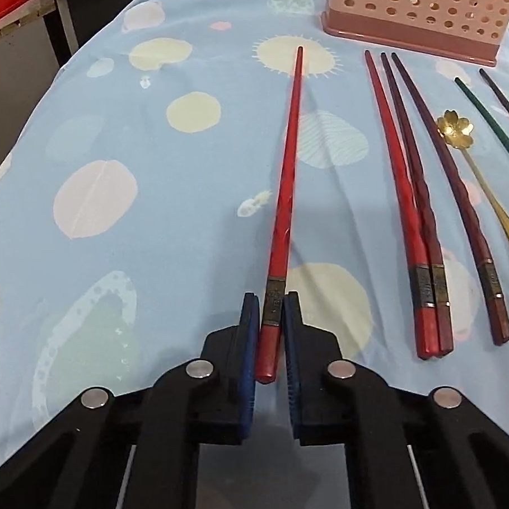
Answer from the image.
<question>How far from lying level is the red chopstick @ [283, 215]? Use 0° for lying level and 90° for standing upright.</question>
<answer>0°</answer>
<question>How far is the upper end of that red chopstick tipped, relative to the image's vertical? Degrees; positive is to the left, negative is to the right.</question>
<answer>-6</answer>
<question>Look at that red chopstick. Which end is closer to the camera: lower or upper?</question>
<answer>the lower end</answer>
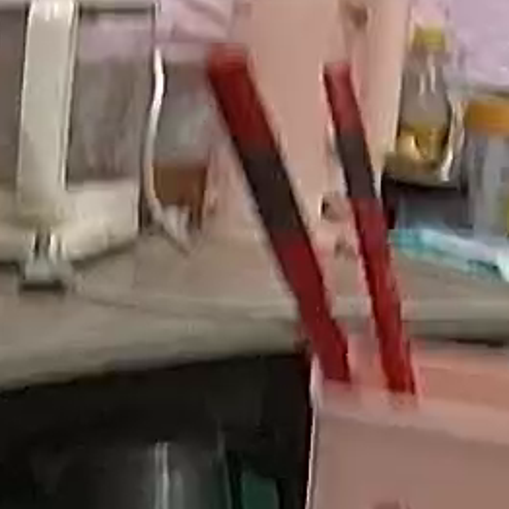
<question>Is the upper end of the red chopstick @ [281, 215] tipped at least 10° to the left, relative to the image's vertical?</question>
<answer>yes</answer>
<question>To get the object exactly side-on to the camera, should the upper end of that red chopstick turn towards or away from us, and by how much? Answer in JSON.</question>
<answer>{"turn": "away", "degrees": 21}</answer>
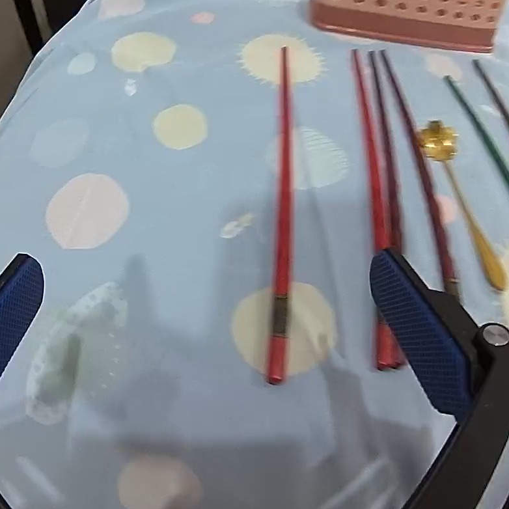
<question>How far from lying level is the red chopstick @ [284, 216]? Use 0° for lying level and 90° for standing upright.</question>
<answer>1°</answer>
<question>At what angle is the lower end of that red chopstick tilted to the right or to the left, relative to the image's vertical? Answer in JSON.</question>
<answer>{"direction": "left", "degrees": 2}</answer>
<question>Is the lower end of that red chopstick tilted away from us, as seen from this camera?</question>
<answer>no</answer>
